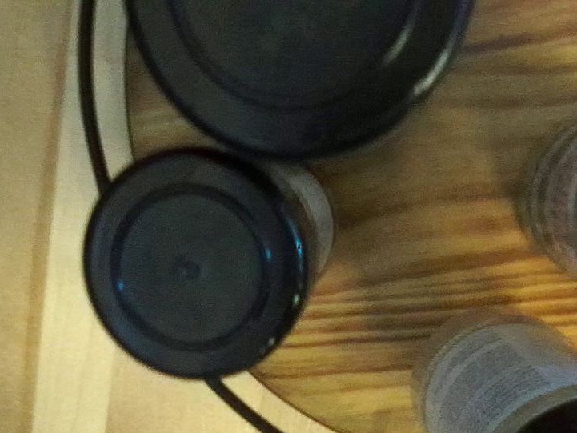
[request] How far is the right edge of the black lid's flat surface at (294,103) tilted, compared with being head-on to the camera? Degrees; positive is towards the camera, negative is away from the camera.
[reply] 5
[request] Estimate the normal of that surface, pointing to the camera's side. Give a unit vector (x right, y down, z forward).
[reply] (-0.09, 0.14, -0.99)
